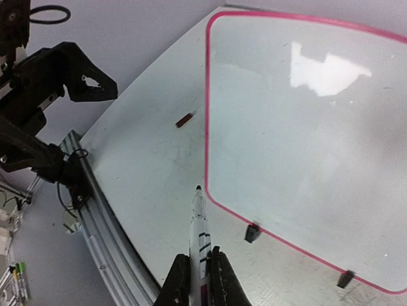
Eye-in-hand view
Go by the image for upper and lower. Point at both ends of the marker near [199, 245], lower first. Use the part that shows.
[199, 305] and [199, 185]

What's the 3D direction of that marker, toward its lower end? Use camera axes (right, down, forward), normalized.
(0.01, 0.46, -0.89)

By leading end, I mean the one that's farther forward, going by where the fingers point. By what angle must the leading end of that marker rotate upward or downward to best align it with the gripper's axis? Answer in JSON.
{"turn": "none", "degrees": 0}

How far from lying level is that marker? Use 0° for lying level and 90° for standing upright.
30°.

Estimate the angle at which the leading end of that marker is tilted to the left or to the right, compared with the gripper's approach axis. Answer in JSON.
{"direction": "none", "degrees": 0}

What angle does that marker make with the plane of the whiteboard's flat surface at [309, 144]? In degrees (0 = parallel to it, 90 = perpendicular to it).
48°.

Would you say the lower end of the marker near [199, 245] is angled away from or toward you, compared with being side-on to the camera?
Toward.

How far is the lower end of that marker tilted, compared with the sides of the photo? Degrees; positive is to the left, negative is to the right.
0

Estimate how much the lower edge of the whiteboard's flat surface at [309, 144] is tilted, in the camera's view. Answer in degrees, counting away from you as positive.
22

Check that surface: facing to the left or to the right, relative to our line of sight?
Left.

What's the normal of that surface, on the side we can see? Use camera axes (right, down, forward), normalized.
(-0.65, 0.39, -0.65)

